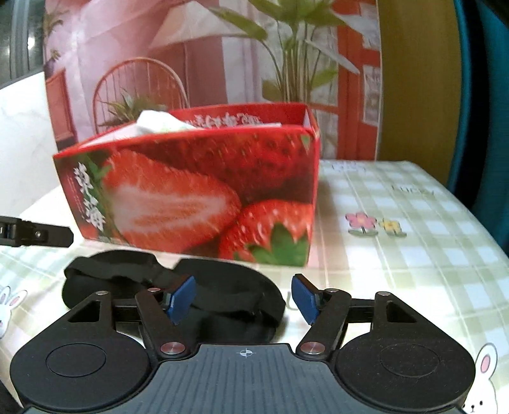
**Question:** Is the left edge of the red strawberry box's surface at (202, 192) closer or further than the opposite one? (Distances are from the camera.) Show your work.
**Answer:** Normal (right, down, forward): [-0.19, 0.49, -0.85]
Result: further

